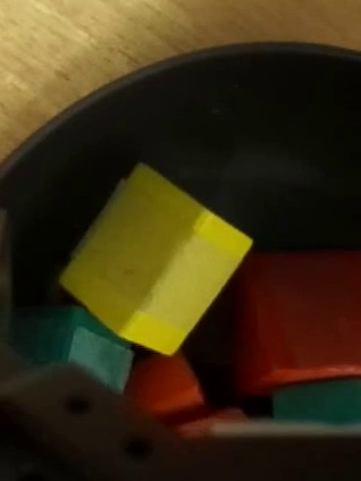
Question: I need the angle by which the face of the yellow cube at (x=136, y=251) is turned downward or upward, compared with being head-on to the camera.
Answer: Up by 6°

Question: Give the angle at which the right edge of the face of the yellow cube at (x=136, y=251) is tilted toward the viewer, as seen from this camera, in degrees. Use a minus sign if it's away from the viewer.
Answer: 25

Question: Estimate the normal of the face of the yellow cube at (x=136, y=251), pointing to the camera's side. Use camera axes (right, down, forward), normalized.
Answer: x=-0.38, y=-0.11, z=-0.92

